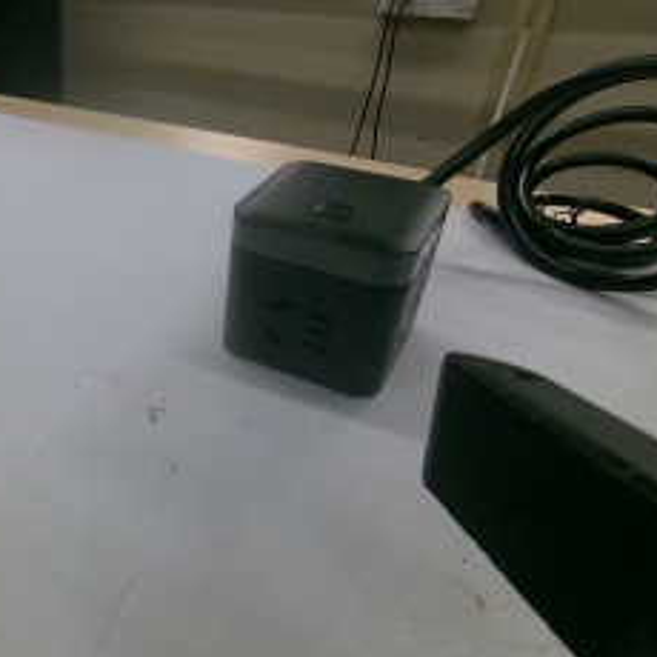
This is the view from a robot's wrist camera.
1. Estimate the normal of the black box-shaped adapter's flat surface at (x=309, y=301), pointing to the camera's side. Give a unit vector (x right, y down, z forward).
[-0.30, 0.49, -0.82]
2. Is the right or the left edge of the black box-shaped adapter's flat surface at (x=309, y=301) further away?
The left edge
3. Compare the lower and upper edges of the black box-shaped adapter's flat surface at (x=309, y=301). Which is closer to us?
The upper edge
